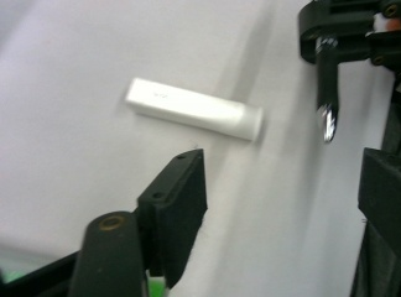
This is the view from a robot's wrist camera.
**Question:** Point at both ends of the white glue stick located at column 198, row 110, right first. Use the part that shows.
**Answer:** column 260, row 127 and column 127, row 91

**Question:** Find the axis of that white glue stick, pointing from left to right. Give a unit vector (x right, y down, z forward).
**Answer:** [0.96, 0.26, -0.13]

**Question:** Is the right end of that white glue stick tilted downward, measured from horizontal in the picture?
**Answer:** yes

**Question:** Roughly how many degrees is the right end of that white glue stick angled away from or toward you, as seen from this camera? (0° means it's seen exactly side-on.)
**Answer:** toward by 10 degrees

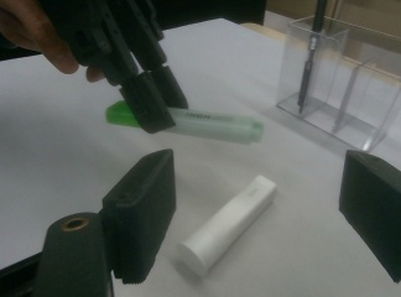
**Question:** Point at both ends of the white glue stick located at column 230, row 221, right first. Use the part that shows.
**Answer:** column 272, row 181 and column 186, row 264

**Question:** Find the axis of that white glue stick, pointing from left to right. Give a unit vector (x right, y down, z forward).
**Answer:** [0.70, -0.43, 0.57]

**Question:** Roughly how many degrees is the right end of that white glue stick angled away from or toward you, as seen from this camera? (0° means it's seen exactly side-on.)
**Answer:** away by 32 degrees

